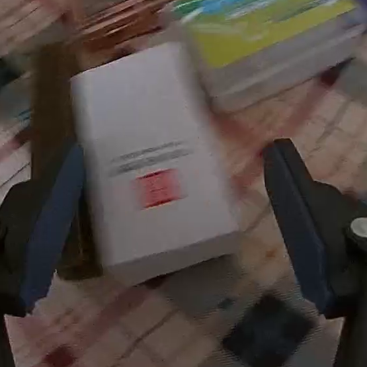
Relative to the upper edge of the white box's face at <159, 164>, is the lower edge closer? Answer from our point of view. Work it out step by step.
Normal (right, down, forward): (-0.10, -0.40, -0.91)
Result: Yes
